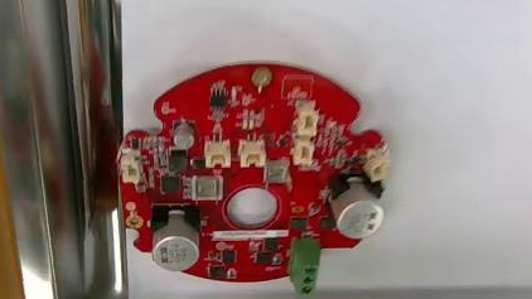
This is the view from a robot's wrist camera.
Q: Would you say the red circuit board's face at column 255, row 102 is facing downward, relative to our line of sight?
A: yep
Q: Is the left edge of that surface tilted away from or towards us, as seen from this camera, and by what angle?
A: 7° towards us
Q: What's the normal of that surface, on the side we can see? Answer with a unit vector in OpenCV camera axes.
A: x=0.13, y=0.51, z=-0.85
